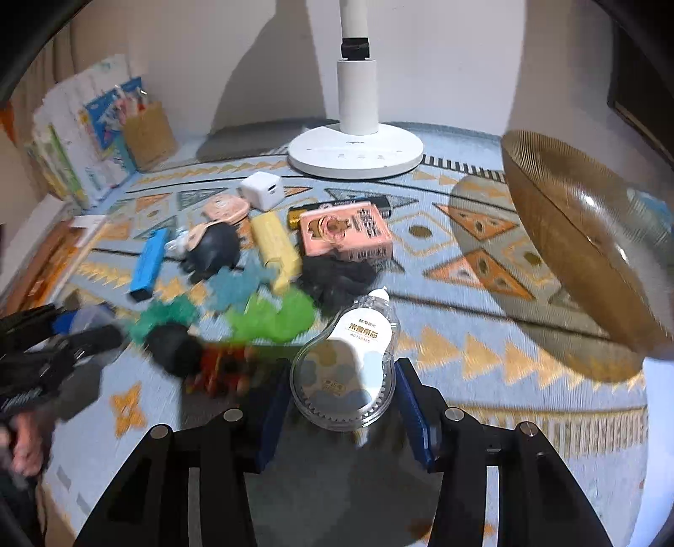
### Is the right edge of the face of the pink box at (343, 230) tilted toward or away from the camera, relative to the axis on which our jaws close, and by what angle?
3° toward the camera

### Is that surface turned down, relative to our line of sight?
no

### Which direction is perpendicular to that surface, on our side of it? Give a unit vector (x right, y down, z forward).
[-0.06, -0.63, -0.77]

